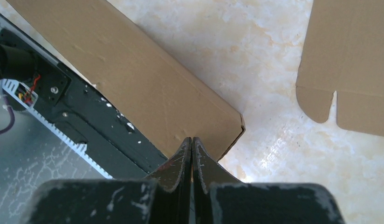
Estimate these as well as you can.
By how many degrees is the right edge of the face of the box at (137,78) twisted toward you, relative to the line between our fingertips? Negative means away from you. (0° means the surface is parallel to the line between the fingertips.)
-5
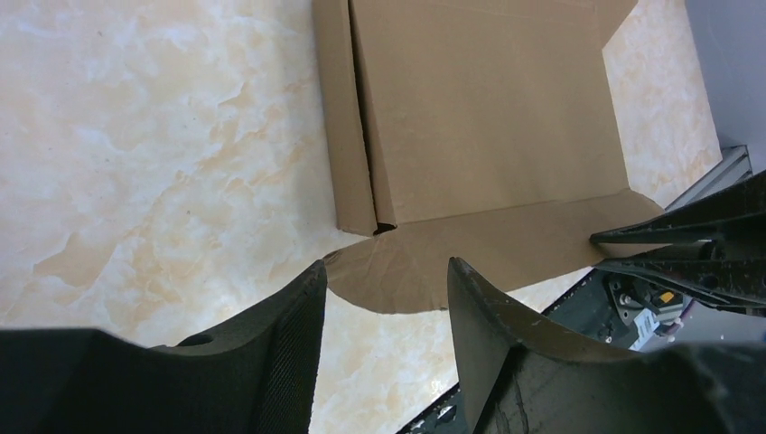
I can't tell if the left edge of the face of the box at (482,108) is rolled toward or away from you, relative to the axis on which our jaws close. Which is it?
toward
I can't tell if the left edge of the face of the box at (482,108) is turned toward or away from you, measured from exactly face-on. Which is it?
toward
